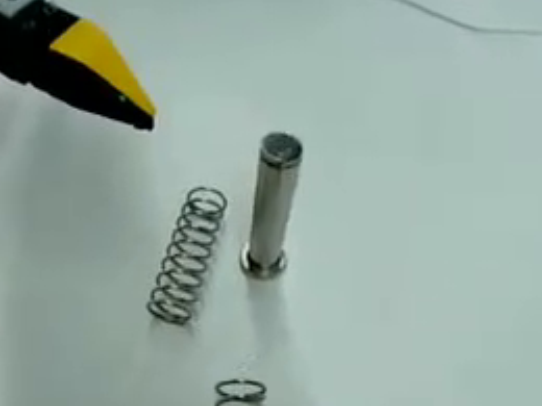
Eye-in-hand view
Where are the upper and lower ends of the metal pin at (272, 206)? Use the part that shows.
(283, 133) and (261, 278)

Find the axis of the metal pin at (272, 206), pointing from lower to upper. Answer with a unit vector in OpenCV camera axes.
x=0.10, y=-0.64, z=-0.76

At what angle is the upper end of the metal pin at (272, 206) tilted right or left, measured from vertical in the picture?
9 deg right

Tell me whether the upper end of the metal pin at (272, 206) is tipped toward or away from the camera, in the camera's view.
toward

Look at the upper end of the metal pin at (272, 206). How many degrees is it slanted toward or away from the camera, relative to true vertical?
0 deg

